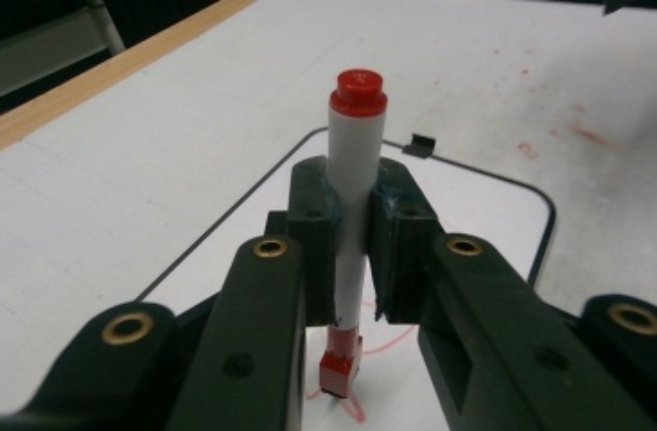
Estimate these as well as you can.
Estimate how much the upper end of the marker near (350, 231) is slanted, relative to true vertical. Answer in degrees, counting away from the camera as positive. 18
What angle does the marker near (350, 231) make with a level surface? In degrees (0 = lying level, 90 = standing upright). 72 degrees
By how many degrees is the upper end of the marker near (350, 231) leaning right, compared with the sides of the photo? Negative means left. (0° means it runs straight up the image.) 3
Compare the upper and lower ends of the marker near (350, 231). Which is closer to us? the upper end
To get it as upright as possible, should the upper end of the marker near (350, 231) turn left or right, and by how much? turn it left by 5 degrees
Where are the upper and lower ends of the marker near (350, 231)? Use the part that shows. (359, 70) and (342, 397)
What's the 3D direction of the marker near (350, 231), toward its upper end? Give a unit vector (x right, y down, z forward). [0.01, -0.86, -0.50]
